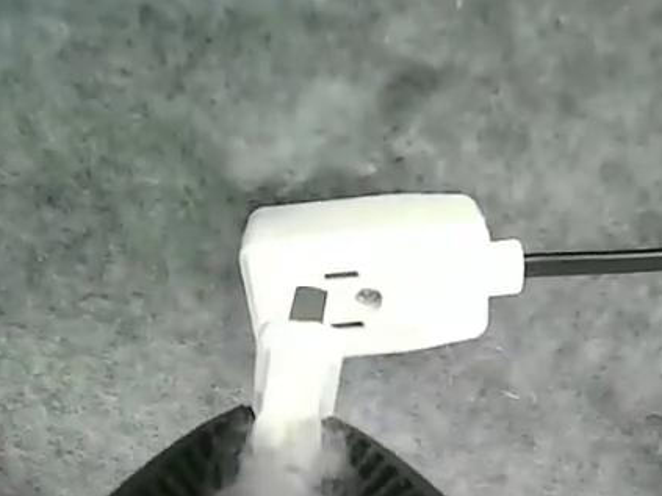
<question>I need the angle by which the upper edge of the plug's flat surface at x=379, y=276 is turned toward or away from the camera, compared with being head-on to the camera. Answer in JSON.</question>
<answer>{"direction": "toward", "degrees": 26}</answer>
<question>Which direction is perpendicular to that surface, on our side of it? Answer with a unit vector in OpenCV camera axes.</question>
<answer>[0.04, 0.40, -0.91]</answer>
